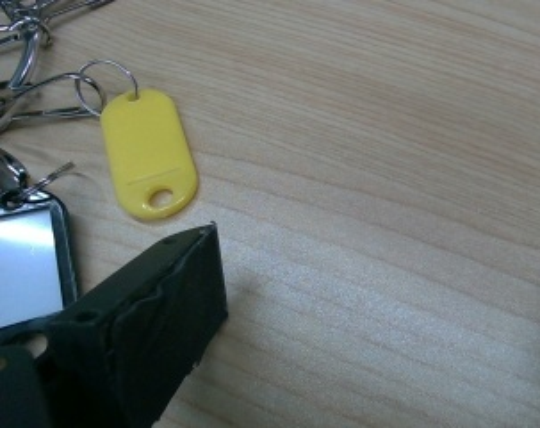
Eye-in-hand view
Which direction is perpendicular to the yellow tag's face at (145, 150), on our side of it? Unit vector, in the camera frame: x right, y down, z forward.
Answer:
[-0.20, -0.45, -0.87]
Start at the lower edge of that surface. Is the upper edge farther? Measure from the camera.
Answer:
Yes.
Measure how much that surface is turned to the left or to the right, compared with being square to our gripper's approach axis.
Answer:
Right by 2°.
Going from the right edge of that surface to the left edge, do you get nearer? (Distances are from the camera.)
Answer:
No.
